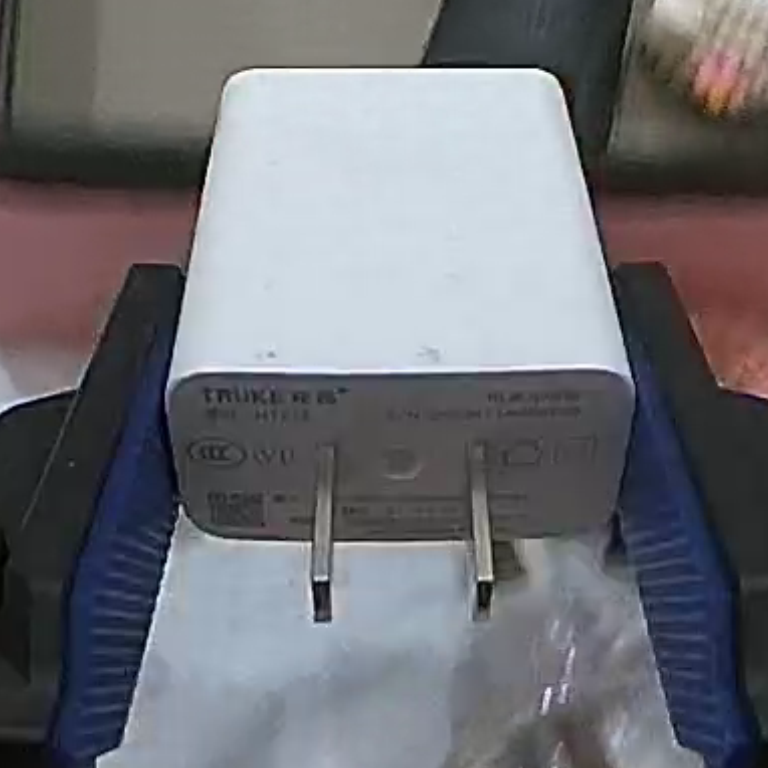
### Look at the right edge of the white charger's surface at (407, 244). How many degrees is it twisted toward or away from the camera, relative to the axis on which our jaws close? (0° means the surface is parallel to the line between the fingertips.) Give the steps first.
Normal (right, down, forward): (-0.06, -0.61, -0.79)
Line between the fingertips: (1.00, 0.00, 0.02)
Result: 4 deg toward the camera

